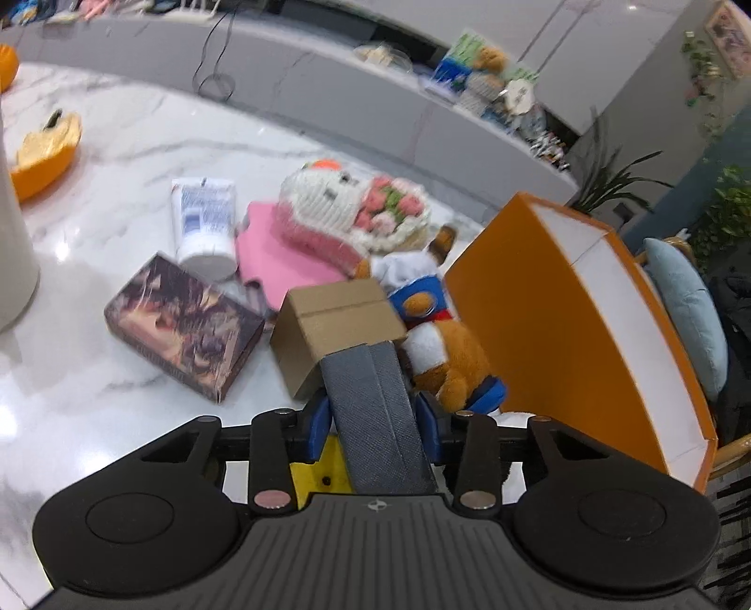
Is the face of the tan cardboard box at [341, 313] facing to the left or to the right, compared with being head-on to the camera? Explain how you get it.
Normal (right, down, forward): [0.37, -0.57, -0.74]
Result: right

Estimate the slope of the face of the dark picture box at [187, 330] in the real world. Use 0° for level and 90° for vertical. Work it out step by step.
Normal (right, down, forward): [0.41, -0.54, -0.74]
Up: [0.42, -0.56, -0.72]
Result: 2°

